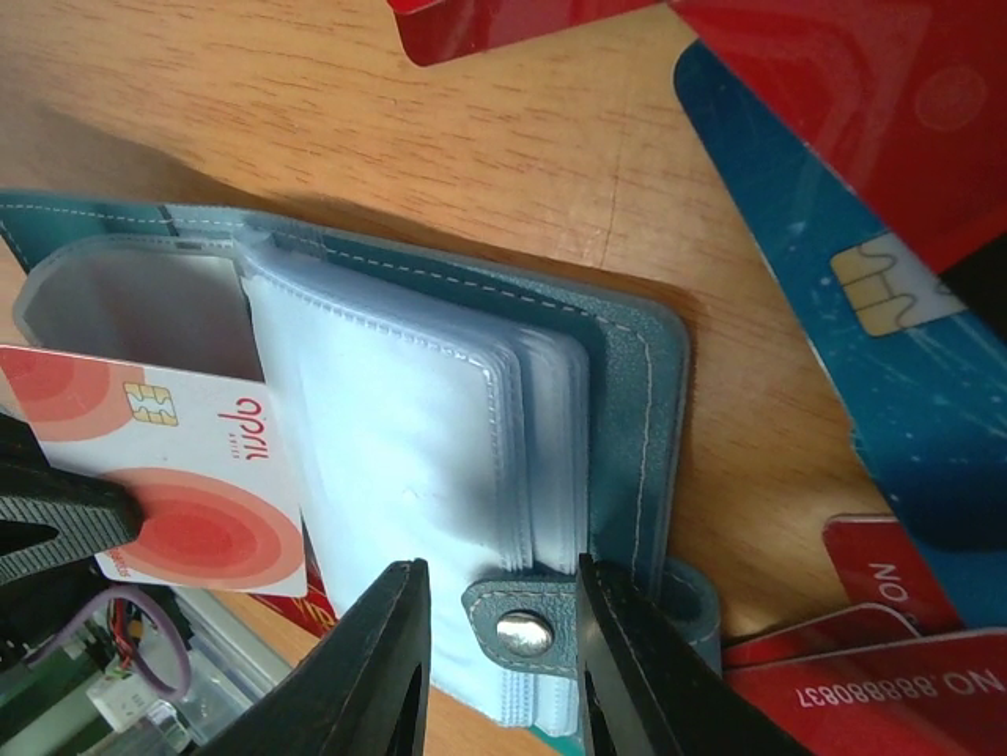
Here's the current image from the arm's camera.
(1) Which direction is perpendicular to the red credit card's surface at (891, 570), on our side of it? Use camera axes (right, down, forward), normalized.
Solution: x=-0.65, y=0.48, z=-0.59
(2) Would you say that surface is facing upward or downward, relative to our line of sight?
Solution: downward
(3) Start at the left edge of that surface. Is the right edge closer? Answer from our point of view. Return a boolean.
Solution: true
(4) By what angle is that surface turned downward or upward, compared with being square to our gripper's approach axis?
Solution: downward by 13°
